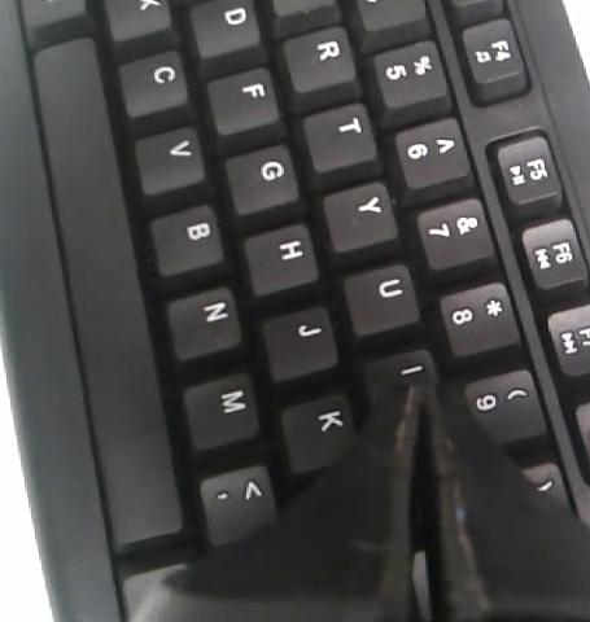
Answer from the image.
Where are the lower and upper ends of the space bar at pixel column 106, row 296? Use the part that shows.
column 150, row 541 and column 59, row 39

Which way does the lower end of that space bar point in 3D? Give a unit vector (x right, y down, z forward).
x=0.22, y=0.96, z=-0.17

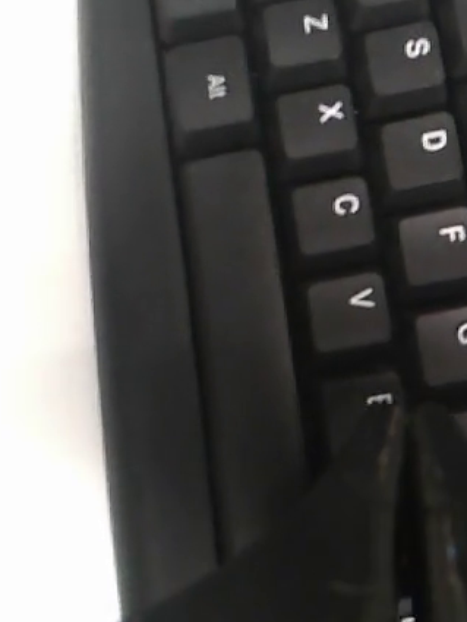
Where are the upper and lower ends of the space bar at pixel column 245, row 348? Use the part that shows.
column 225, row 154 and column 265, row 549

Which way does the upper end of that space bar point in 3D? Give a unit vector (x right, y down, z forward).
x=-0.10, y=-0.98, z=0.18

